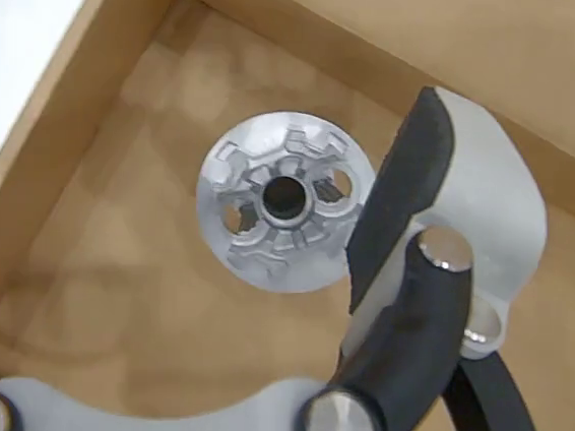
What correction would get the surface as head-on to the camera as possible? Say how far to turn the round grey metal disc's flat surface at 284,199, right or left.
0°

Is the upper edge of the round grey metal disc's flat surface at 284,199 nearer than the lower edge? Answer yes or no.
Yes

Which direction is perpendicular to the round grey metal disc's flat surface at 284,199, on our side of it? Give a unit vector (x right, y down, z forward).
(0.01, 0.33, -0.95)

